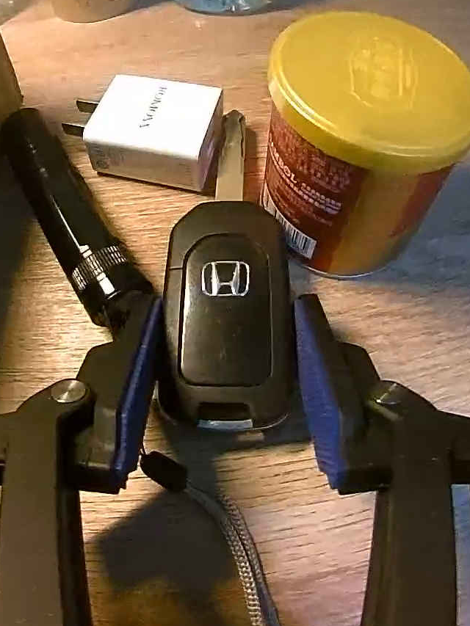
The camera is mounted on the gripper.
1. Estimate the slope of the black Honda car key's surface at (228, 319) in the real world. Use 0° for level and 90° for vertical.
3 degrees
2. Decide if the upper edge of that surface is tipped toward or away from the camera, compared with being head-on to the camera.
Away
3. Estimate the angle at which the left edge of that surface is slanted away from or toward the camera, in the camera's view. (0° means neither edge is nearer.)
3 degrees away
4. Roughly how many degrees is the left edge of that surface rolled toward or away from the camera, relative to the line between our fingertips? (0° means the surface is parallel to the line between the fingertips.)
3 degrees away
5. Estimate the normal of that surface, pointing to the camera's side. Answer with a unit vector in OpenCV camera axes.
(-0.03, -0.32, -0.95)
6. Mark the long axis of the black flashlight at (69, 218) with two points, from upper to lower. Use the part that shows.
(14, 113) and (130, 320)
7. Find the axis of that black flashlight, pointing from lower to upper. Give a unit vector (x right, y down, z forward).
(-0.59, -0.76, 0.26)
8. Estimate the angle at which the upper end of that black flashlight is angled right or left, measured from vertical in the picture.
29 degrees left
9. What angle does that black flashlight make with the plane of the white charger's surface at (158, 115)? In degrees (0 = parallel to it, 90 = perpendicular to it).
1 degree
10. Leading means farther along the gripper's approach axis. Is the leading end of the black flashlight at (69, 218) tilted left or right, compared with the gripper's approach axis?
Left
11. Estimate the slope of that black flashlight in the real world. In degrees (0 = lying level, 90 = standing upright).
1 degree
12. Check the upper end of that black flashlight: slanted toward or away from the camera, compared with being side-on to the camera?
Away
